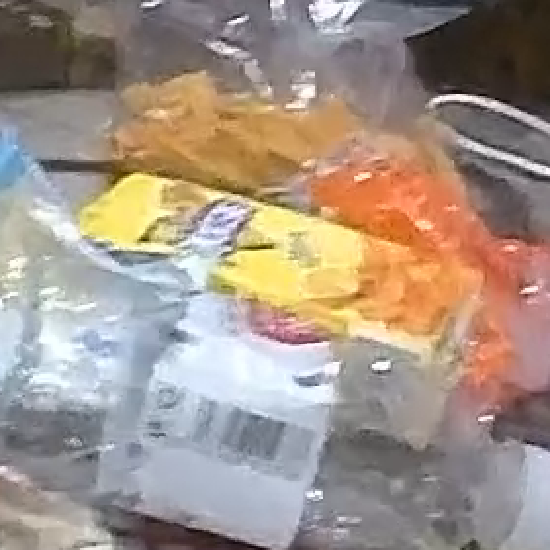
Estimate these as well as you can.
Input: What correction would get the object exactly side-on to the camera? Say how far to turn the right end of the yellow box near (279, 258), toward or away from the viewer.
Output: turn it 23 degrees away from the viewer
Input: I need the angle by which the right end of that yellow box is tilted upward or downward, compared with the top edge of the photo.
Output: 20 degrees downward
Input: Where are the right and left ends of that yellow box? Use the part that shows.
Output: (468, 332) and (85, 192)
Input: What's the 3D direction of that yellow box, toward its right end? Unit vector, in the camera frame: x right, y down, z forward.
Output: x=0.87, y=0.29, z=-0.39
